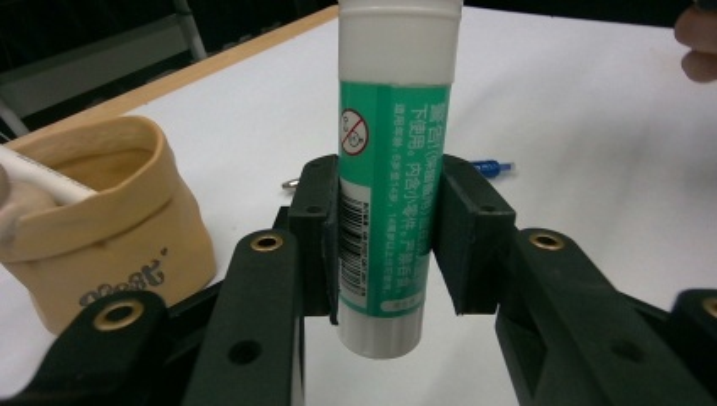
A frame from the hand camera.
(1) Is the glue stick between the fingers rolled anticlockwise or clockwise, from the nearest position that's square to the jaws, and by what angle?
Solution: 0 deg
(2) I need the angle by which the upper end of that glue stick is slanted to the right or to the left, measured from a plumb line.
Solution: to the right by 4 deg
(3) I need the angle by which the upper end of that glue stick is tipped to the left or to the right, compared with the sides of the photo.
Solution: to the right by 2 deg
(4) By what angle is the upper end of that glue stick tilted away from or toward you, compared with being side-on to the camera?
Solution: toward me by 28 deg
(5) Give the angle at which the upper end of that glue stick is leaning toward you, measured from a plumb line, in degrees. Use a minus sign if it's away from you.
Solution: -18
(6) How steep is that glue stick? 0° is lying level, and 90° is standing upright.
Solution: 72 deg
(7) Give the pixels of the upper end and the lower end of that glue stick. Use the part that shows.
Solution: (394,0) and (381,358)
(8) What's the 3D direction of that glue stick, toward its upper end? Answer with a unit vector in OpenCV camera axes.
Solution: x=0.00, y=-0.90, z=-0.43
